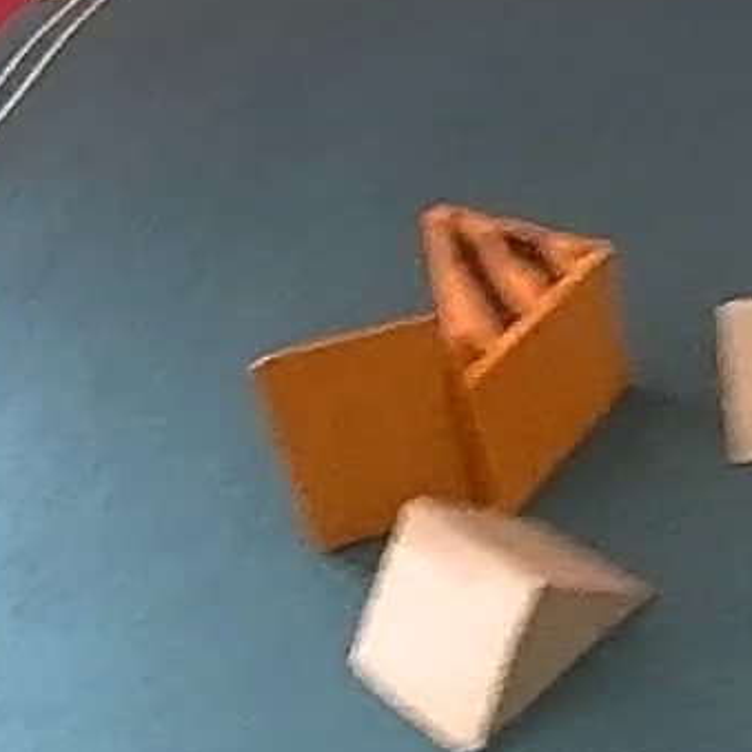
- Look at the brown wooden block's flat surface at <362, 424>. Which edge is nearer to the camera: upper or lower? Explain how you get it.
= Normal (right, down, forward): (0.03, 0.57, -0.82)
Result: The upper edge.
